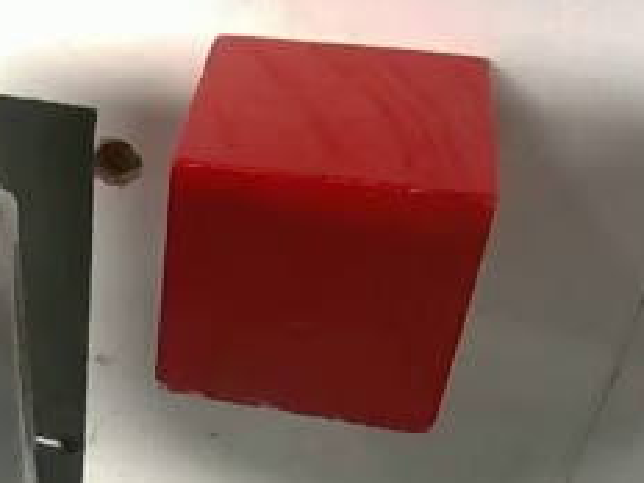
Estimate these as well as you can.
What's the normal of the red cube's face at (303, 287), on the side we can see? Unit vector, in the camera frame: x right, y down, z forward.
(-0.08, 0.54, -0.84)
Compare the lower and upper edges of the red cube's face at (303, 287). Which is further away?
The lower edge.
